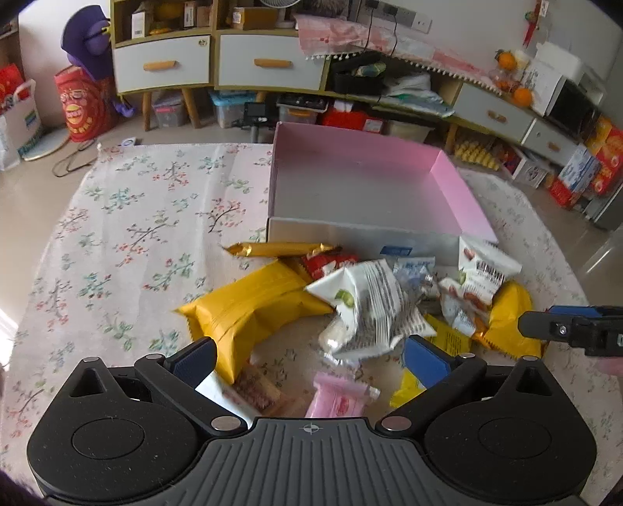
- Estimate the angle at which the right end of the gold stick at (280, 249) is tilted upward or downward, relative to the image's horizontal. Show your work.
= Ends: right (335, 248); left (225, 250)
Result: Up by 1°
